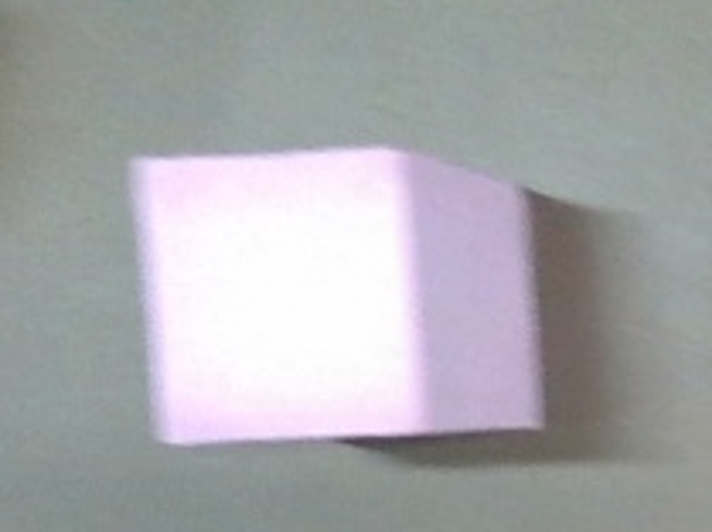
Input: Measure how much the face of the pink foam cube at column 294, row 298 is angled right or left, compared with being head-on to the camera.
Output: Left by 33°
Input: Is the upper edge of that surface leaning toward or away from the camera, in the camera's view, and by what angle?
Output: Away from the camera by 5°
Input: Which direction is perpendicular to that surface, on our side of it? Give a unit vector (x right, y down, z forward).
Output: (-0.51, -0.09, -0.85)
